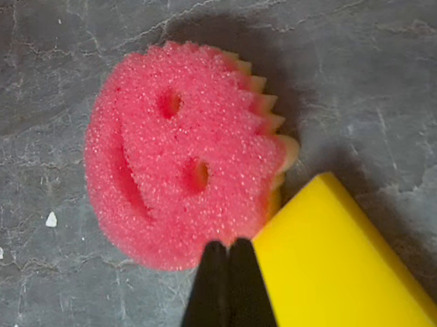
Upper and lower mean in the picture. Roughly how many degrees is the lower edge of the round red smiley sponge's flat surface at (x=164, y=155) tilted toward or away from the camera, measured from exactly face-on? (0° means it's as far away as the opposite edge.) Away from the camera by 1°.
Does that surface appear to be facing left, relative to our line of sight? Yes.
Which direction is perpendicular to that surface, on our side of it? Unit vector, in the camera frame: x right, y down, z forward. x=-0.45, y=0.04, z=-0.89
